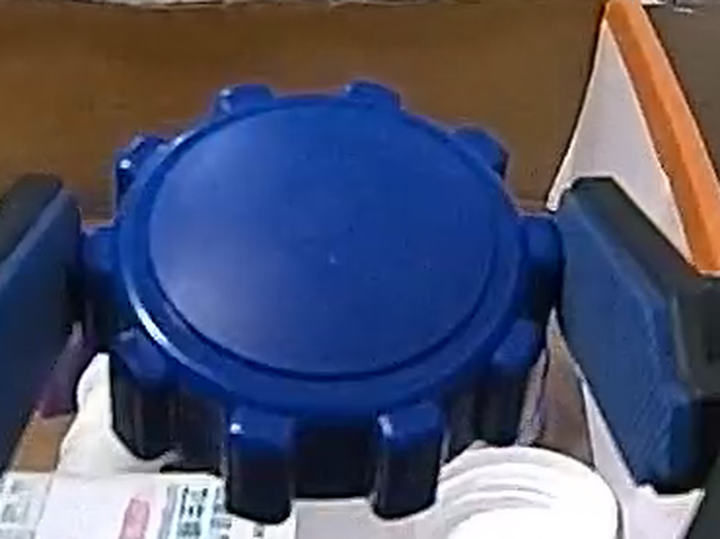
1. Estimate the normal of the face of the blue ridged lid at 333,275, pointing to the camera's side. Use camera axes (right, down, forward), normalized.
x=0.05, y=-0.60, z=-0.80
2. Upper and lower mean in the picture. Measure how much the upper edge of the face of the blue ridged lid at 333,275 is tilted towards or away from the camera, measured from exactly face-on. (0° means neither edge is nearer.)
Away from the camera by 37 deg.
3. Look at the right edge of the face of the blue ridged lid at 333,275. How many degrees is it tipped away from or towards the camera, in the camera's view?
Away from the camera by 3 deg.
